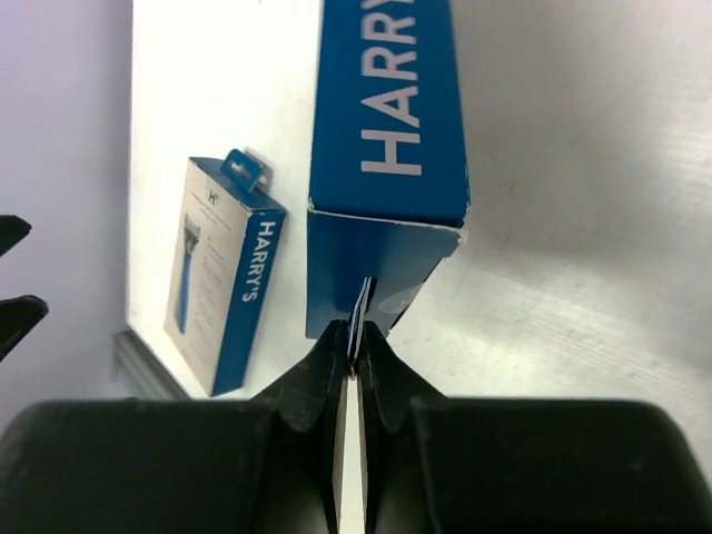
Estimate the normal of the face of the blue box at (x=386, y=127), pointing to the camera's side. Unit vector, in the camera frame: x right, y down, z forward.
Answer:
[0.08, -0.32, -0.94]
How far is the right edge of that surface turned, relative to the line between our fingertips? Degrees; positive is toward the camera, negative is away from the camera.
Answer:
-4
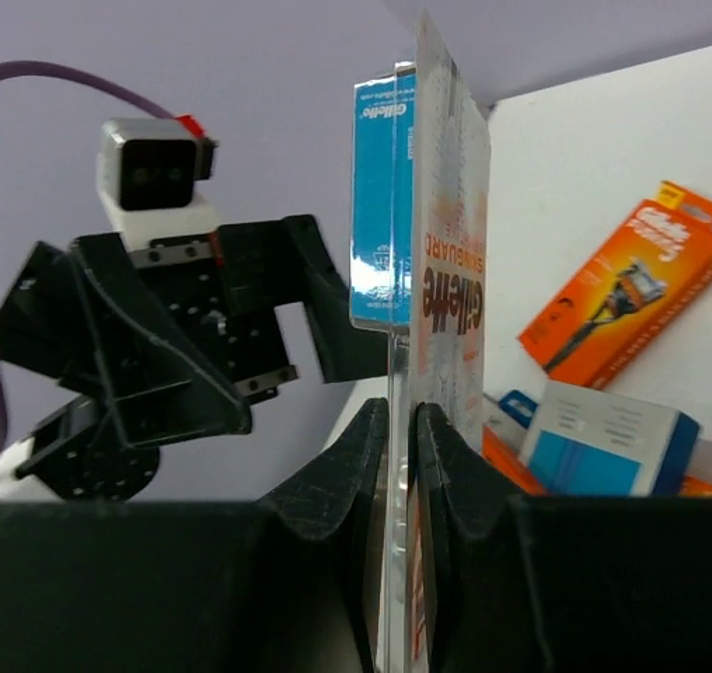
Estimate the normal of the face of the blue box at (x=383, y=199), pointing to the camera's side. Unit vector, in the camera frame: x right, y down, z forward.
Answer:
[-0.48, 0.02, -0.88]
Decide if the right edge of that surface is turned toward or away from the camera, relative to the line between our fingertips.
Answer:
toward
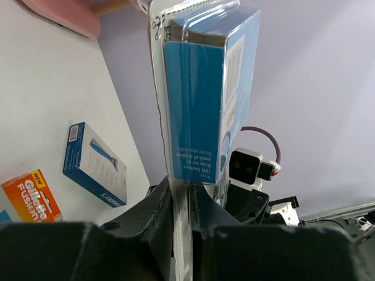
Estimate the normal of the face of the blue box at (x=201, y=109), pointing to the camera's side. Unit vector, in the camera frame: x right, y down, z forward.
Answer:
[-0.13, 0.53, -0.83]
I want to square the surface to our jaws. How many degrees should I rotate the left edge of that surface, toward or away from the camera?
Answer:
turn it 6° toward the camera
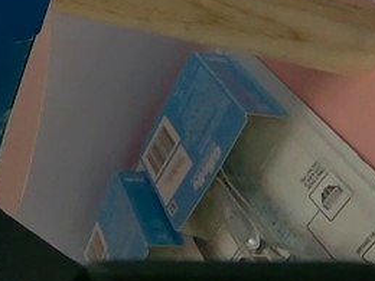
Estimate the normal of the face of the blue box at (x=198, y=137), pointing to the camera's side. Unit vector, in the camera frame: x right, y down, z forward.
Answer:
[-0.83, -0.15, -0.53]
